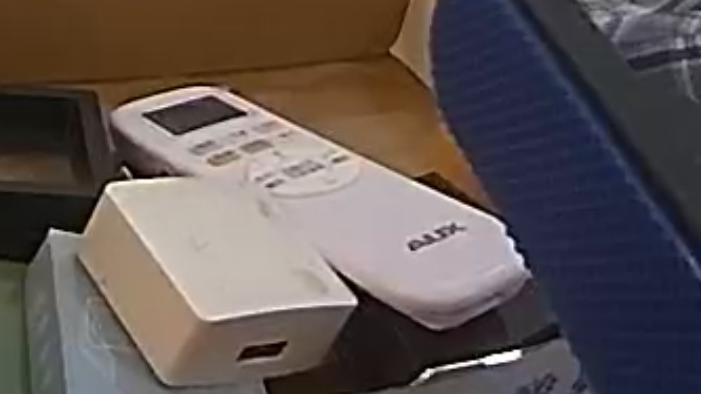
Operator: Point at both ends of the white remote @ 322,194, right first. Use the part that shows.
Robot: 516,300 and 131,80
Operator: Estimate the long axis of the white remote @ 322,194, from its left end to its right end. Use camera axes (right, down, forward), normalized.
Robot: [0.63, 0.37, -0.68]
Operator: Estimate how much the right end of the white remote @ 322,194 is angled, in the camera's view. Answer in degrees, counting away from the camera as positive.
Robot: -46
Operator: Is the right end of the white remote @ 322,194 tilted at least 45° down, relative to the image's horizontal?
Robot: nope
